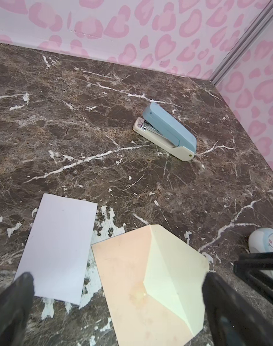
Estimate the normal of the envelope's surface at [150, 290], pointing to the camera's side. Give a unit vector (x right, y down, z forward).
(0.43, -0.51, -0.75)
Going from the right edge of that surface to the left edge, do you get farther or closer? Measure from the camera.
Closer.
